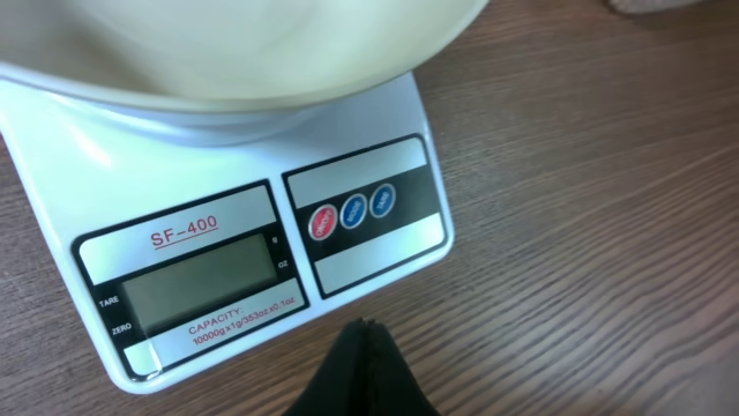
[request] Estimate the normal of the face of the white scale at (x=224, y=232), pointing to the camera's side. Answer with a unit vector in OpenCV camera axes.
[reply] x=0.41, y=0.06, z=-0.91
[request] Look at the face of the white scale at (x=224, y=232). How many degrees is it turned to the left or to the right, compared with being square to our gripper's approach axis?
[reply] 26 degrees to the right.
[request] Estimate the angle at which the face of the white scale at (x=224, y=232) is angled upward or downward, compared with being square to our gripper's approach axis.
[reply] 23 degrees upward.
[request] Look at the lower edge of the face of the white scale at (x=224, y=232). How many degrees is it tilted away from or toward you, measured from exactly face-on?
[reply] 7 degrees away from me.
